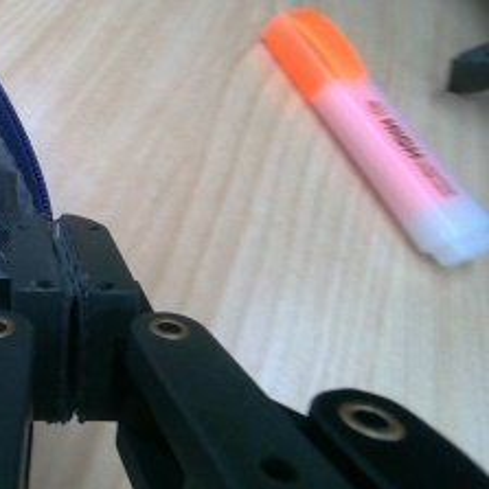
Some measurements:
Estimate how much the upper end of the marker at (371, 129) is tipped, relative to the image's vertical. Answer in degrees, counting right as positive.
-38
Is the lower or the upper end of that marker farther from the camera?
upper
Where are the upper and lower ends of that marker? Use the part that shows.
(280, 12) and (472, 257)
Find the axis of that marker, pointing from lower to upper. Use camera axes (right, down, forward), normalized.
(-0.47, -0.86, 0.19)
